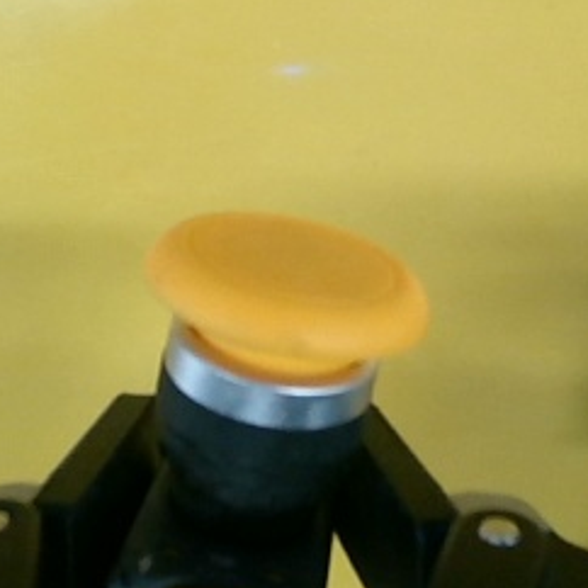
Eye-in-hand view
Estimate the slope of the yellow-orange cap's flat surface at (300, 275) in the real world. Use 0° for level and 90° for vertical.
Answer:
79 degrees
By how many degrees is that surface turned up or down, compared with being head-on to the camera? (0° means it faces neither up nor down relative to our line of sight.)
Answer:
65 degrees up
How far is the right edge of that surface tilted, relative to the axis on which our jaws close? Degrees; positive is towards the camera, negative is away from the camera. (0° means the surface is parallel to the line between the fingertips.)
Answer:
-12
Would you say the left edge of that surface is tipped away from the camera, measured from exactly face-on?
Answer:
No
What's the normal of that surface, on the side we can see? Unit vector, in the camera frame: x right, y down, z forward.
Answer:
(0.18, -0.88, -0.44)
